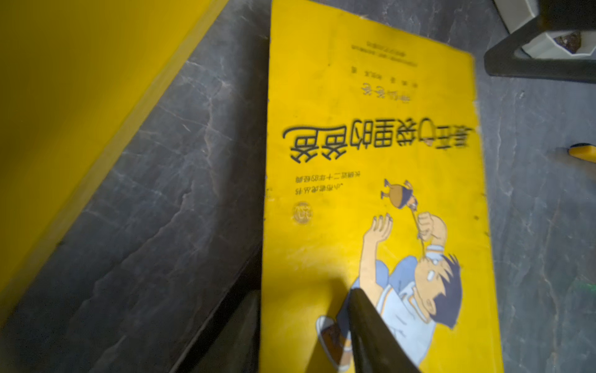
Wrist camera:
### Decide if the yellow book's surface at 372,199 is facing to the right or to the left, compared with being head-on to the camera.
right

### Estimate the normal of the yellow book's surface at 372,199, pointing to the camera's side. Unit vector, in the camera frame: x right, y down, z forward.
x=0.30, y=-0.13, z=-0.95

